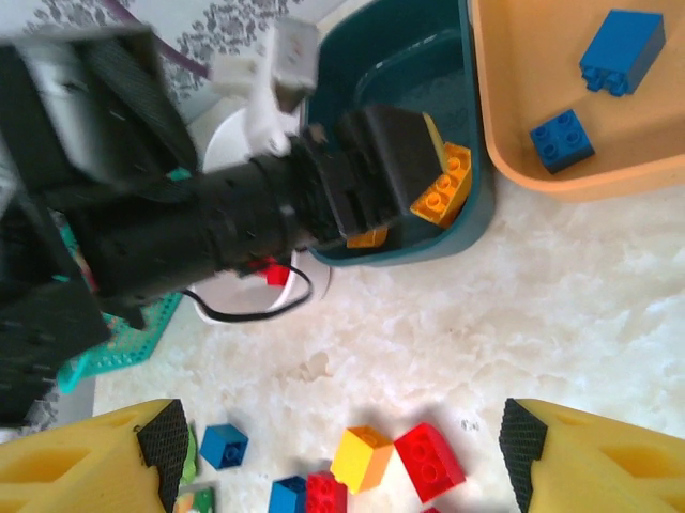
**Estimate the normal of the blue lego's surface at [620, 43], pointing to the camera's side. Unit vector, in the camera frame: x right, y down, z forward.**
x=-0.64, y=-0.16, z=-0.75

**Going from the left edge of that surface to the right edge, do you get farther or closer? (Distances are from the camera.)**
Closer

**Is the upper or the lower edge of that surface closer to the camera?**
Lower

